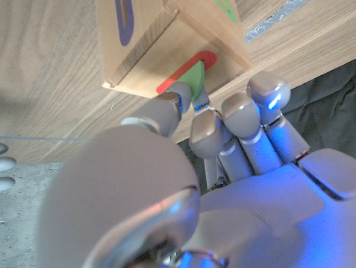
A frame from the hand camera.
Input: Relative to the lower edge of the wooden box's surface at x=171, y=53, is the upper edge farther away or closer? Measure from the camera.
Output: Closer.
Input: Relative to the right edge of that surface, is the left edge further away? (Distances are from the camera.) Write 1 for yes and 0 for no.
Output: 0
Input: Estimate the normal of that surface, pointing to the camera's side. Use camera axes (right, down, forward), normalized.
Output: (0.16, 0.93, -0.34)
